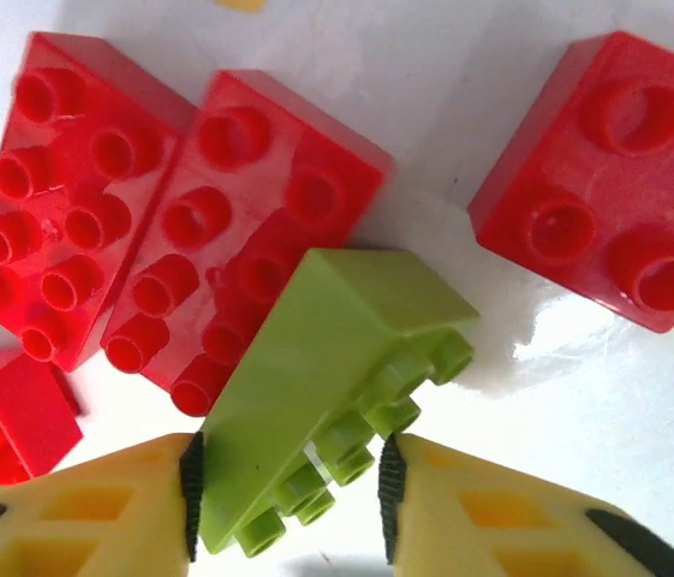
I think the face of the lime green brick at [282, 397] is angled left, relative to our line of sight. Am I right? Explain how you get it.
Normal (right, down, forward): [-0.49, 0.15, -0.86]
Result: Yes
